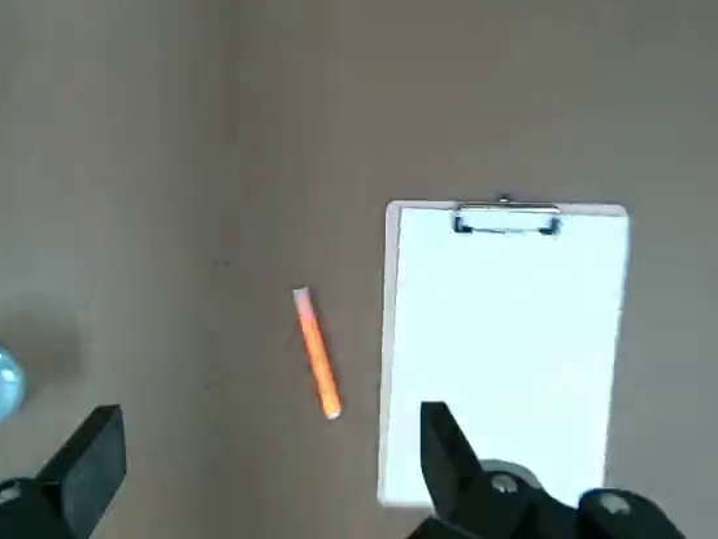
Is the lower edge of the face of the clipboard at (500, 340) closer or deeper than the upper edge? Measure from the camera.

deeper

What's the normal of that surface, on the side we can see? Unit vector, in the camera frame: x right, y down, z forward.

(0.03, 0.19, -0.98)

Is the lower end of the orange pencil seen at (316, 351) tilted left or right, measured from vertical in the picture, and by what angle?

15° right

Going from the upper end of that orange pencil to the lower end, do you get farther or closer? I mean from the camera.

farther

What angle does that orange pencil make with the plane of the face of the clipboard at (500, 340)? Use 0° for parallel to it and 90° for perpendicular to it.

3°

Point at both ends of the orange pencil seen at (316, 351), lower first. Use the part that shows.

(335, 418) and (299, 287)

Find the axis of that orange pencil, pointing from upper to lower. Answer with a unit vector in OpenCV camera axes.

(0.25, 0.96, 0.14)

